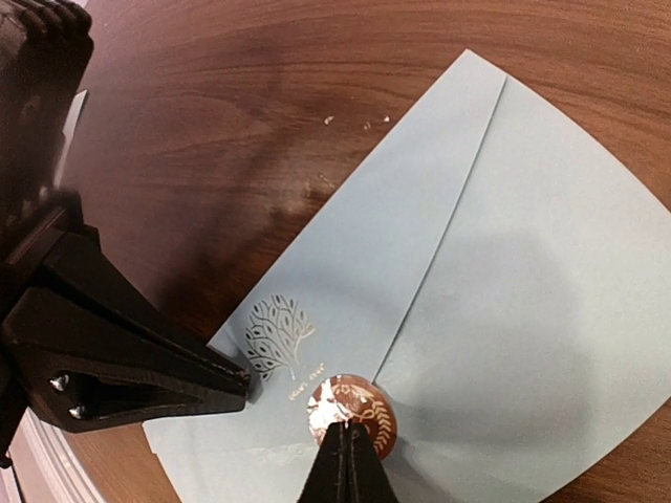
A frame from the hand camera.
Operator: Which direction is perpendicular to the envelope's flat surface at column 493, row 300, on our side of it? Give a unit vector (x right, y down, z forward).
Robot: x=-0.48, y=-0.12, z=-0.87
